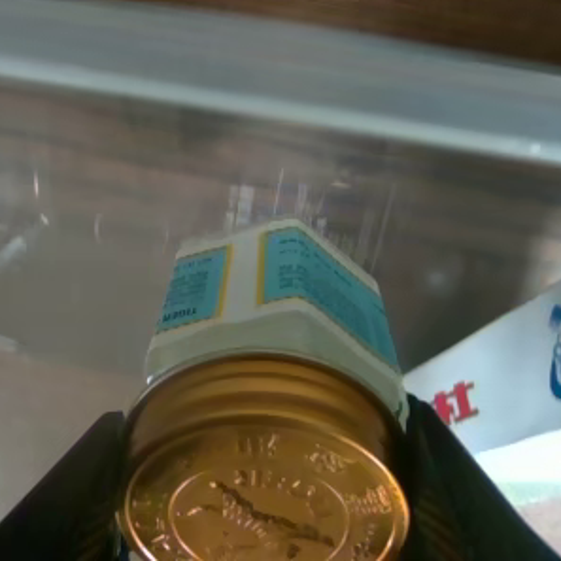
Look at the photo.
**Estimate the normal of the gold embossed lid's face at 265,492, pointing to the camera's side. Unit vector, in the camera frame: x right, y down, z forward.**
[0.03, 0.21, -0.98]

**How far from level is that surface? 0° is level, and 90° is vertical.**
17°

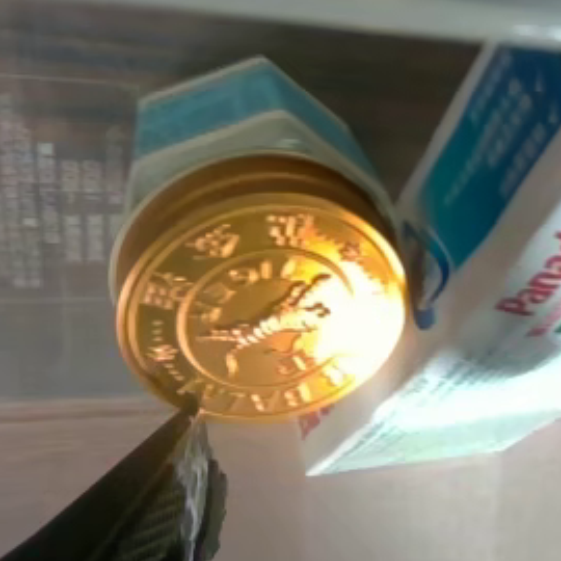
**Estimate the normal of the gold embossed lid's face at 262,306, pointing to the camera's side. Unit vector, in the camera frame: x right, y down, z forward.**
[0.09, 0.53, -0.85]

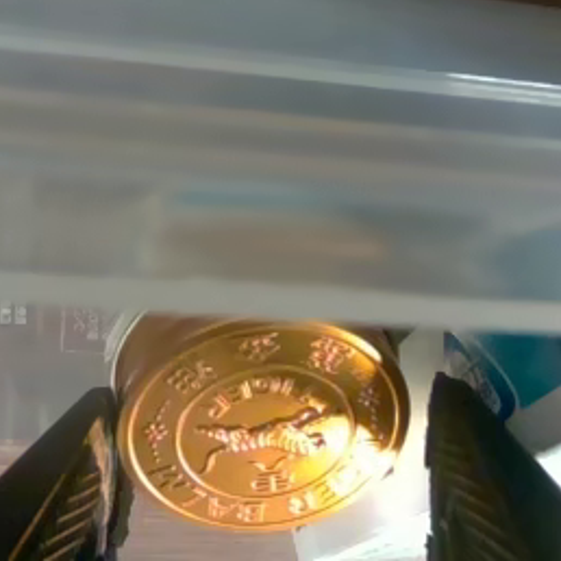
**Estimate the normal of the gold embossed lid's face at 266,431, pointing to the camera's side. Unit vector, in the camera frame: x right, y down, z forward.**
[0.08, 0.39, -0.92]

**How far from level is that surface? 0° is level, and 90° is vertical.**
12°

